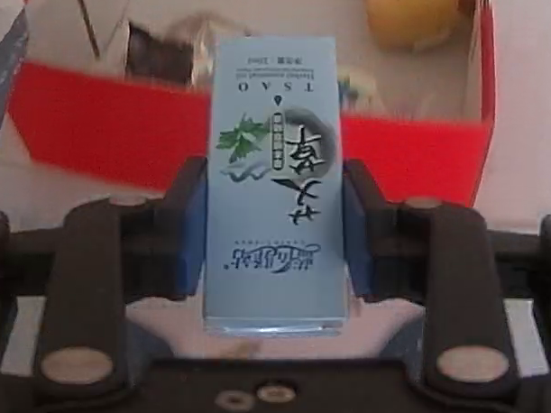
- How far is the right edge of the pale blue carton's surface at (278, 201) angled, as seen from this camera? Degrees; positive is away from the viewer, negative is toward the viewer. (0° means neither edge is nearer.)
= -1
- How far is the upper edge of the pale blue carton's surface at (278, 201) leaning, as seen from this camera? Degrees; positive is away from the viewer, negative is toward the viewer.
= 15
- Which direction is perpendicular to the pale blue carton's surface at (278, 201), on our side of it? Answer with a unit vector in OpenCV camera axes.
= (-0.01, -0.25, -0.97)
